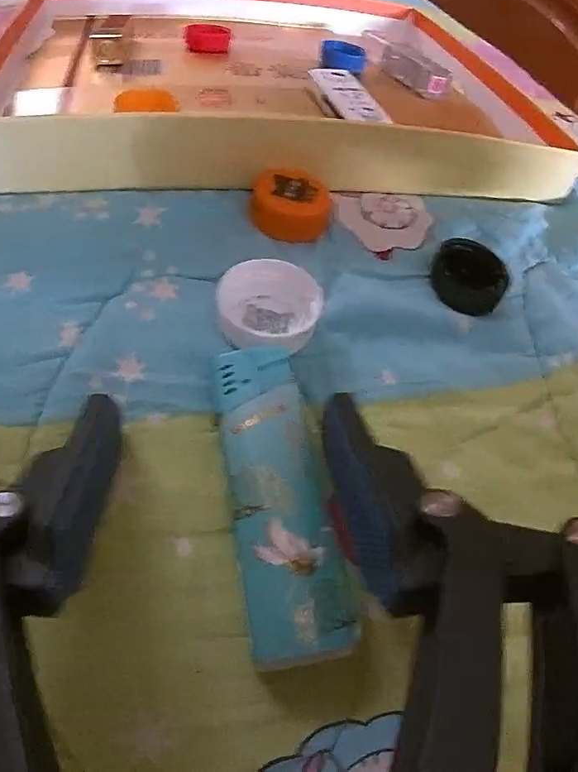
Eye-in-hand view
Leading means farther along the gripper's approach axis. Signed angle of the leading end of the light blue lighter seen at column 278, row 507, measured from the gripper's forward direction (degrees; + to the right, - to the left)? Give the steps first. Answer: Ends: upper column 250, row 346; lower column 304, row 664
Axis, lower to upper (right, down, forward): (-0.18, -0.84, 0.51)
Fingers: (-0.13, -0.47, 0.87)
Result: -7
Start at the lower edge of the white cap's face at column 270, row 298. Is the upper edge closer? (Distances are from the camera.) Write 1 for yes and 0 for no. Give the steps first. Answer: Normal (right, down, forward): (0.17, -0.47, -0.87)
Result: 0
